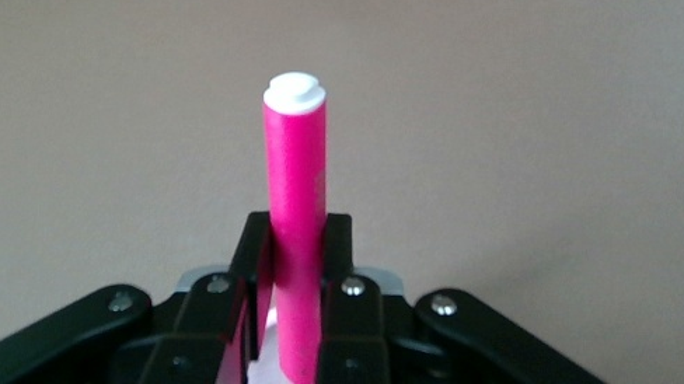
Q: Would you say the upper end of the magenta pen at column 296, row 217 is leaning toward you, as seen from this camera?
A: Yes.
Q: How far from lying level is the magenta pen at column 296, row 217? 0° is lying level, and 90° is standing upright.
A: 48°.
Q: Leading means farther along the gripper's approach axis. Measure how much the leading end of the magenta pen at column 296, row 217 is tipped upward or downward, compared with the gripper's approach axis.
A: 73° downward.
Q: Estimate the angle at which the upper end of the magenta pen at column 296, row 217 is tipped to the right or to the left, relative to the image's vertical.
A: 1° to the left.
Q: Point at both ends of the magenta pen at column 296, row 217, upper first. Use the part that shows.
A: column 294, row 73 and column 300, row 383
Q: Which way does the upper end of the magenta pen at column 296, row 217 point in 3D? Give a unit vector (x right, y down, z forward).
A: [0.02, -0.79, -0.61]
